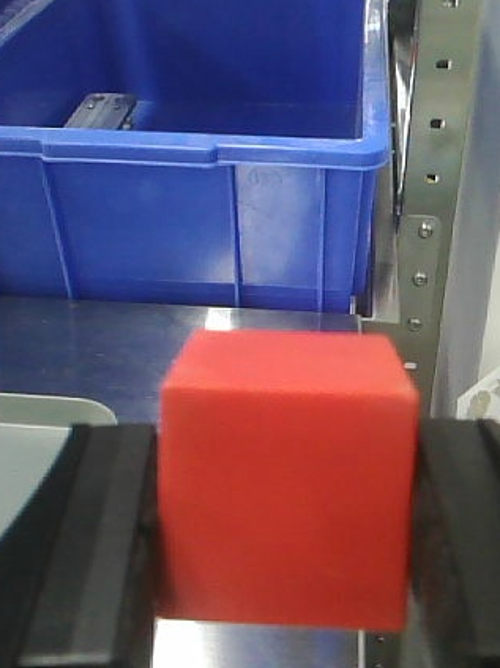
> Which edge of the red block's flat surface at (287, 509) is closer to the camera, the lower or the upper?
upper
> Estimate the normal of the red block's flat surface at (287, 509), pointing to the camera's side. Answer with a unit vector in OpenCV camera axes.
x=0.00, y=0.29, z=-0.96
